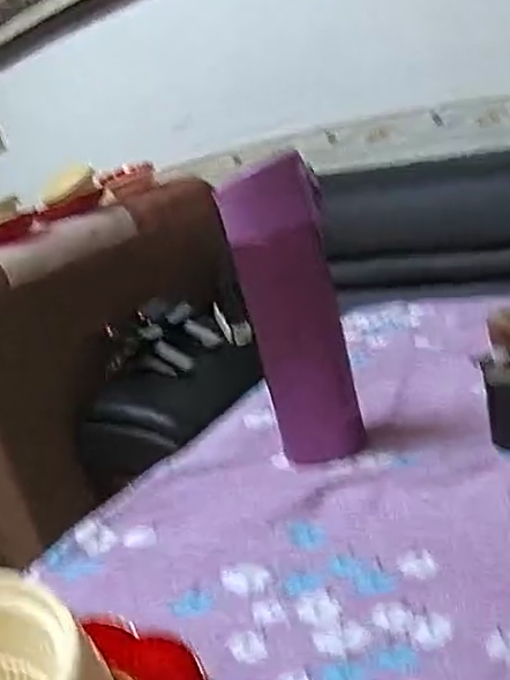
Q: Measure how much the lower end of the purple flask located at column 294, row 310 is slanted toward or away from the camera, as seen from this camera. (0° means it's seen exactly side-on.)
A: away by 15°
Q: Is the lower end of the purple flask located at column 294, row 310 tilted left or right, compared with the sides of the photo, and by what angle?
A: right by 14°
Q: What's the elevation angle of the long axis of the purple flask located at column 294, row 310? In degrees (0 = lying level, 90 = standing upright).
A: 90°
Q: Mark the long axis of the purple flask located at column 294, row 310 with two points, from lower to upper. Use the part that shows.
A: column 330, row 462 and column 253, row 160
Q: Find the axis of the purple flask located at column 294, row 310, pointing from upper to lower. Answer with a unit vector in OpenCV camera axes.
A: (0.25, 0.93, 0.28)
